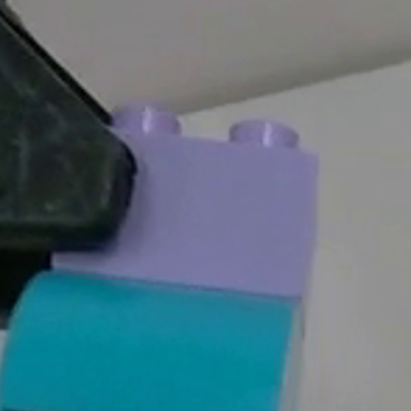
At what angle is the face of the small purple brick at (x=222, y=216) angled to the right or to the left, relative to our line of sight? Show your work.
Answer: Normal (right, down, forward): x=-0.05, y=-0.49, z=-0.87
Result: left by 3 deg
